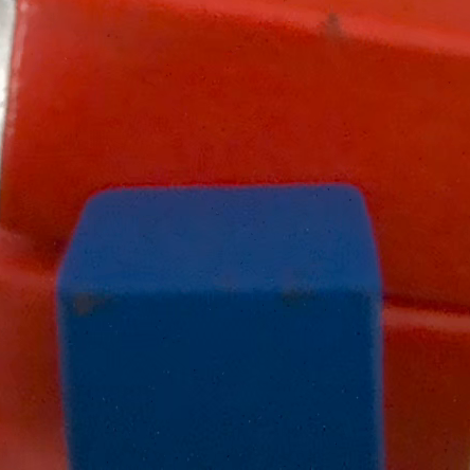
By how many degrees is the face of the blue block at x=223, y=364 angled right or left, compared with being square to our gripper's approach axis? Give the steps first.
Normal (right, down, forward): (-0.03, 0.53, -0.85)
Fingers: (0.00, -0.82, 0.58)
Result: left by 2°
